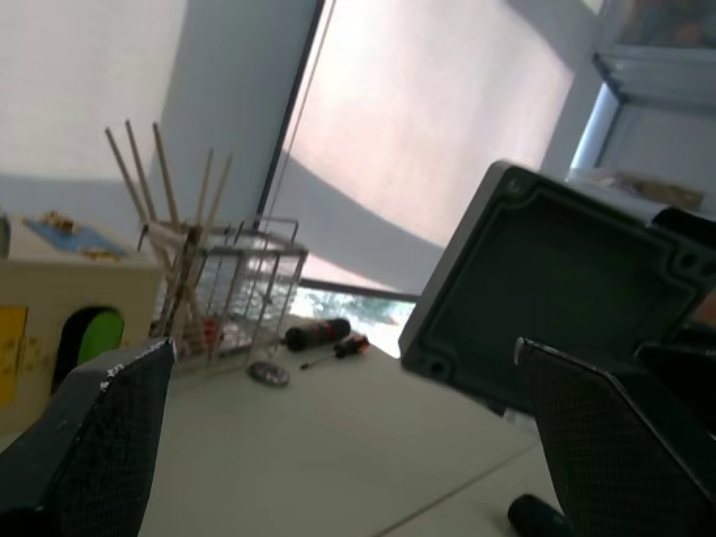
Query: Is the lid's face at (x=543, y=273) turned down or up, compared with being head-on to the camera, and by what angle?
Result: 14 deg down
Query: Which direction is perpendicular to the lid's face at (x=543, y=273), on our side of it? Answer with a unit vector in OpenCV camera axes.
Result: x=0.04, y=0.21, z=-0.98
